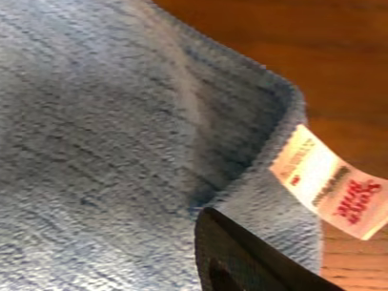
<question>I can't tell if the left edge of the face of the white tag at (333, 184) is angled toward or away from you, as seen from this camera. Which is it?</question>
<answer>Toward.</answer>
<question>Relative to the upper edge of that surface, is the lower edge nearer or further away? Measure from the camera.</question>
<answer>Further away.</answer>
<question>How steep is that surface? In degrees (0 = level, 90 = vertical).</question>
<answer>6 degrees.</answer>
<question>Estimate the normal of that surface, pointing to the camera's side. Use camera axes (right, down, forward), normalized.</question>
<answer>(0.36, 0.17, -0.92)</answer>
